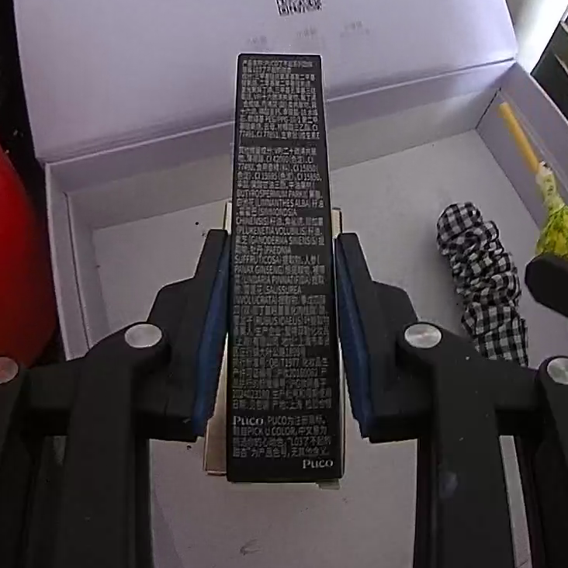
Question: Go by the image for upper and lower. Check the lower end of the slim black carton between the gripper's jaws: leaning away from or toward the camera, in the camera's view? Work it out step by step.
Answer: Ends: lower (286, 483); upper (281, 53)
Axis, upper to lower (right, down, forward): (0.01, 0.98, -0.20)
Result: Toward

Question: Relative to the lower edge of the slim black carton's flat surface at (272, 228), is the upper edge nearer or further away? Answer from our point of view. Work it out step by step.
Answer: Normal (right, down, forward): (0.11, -0.21, -0.97)
Result: Further away

